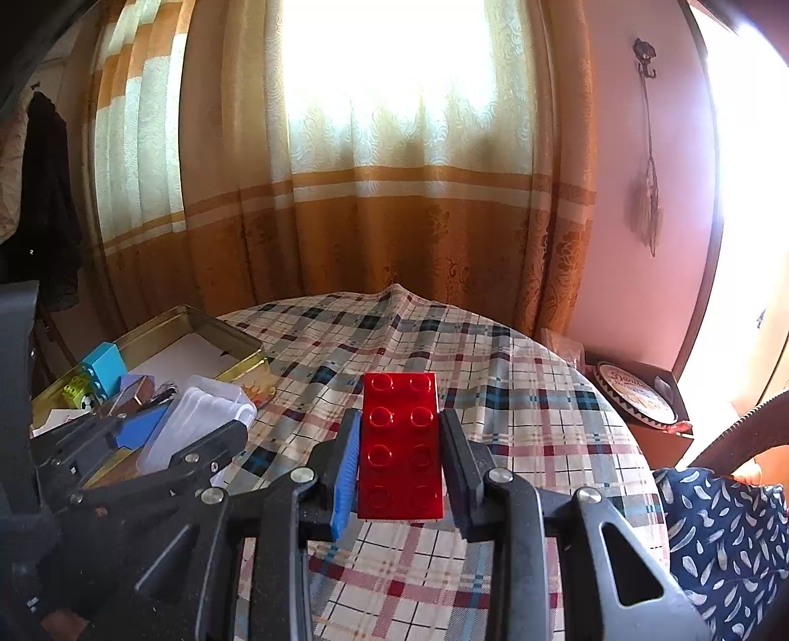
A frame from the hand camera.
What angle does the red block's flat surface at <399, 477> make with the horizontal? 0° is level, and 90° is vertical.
32°
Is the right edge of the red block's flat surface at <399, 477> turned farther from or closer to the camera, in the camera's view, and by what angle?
closer to the camera by 4°
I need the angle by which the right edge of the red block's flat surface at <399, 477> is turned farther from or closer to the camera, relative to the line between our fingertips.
closer to the camera by 4°
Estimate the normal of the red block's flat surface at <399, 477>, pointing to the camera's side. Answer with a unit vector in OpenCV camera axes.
(-0.08, -0.48, -0.87)
